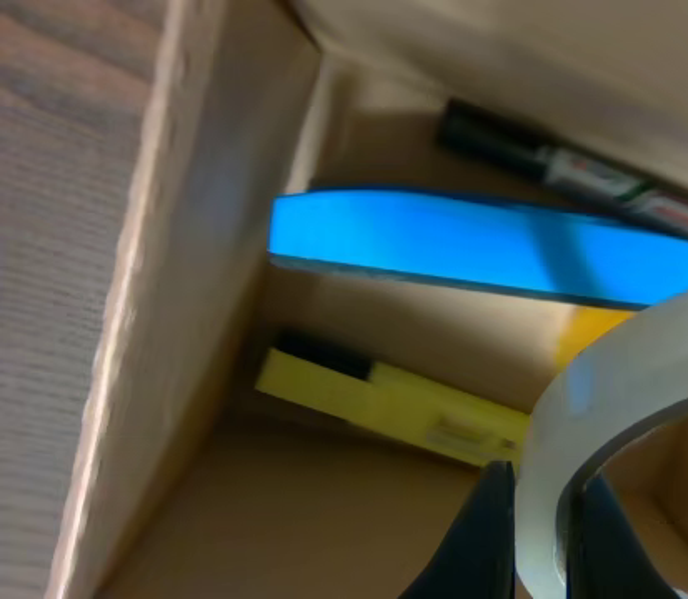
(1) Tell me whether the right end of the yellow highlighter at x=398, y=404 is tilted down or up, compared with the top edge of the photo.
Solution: Down
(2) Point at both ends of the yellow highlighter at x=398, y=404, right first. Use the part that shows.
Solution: x=522, y=447 and x=266, y=358
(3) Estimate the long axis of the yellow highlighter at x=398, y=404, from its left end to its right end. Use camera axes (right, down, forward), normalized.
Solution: x=0.92, y=0.39, z=0.00
